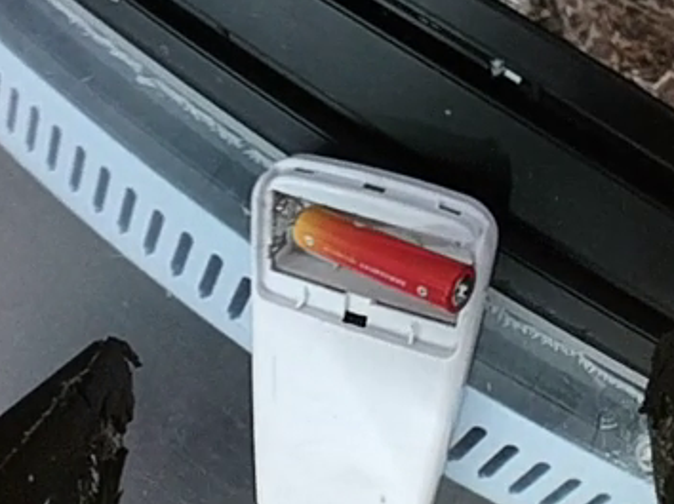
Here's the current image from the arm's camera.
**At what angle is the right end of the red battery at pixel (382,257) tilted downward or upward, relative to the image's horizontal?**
Down by 23°.

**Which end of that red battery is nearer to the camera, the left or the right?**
Right.

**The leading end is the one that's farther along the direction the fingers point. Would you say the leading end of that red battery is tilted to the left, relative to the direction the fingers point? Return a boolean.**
True

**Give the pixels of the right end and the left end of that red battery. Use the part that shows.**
(469,293) and (295,219)

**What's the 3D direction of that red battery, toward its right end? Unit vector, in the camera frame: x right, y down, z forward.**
[0.80, 0.36, -0.47]

